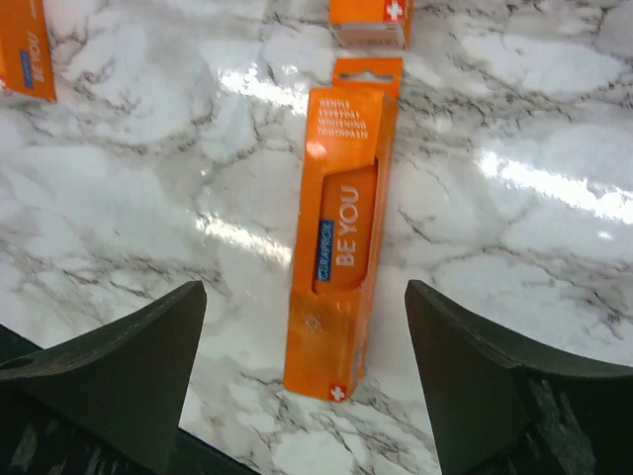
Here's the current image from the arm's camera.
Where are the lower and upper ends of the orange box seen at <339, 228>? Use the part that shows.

<322, 399> and <357, 54>

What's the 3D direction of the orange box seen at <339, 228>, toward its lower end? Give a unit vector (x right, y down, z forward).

x=-0.10, y=0.99, z=0.09

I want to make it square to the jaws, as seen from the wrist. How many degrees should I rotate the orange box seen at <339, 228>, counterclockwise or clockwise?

Turn it CCW by 9°

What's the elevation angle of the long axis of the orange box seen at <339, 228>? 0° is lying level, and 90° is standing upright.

3°

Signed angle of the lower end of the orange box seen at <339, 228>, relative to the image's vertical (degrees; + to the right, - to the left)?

-6

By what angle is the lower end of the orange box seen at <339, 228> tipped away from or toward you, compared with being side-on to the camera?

Away by 4°

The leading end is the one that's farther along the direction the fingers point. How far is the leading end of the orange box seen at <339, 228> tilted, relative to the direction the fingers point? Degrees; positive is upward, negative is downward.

46

